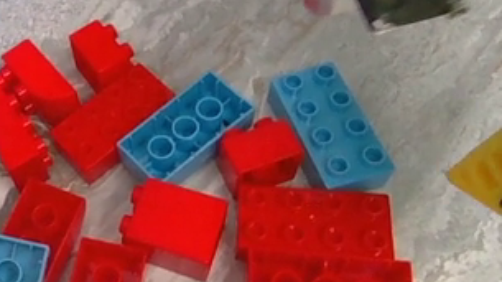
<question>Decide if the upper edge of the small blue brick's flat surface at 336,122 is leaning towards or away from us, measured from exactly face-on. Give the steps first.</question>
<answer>Normal (right, down, forward): x=0.04, y=-0.45, z=-0.89
Result: away</answer>
